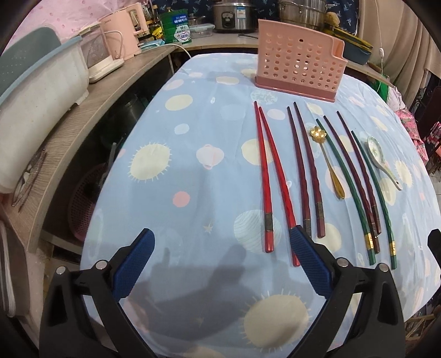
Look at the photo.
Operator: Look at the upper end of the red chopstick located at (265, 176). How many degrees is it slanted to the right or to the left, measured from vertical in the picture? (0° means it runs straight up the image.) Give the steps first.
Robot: Ends: upper (255, 101); lower (269, 252)
Result: To the left by 5 degrees.
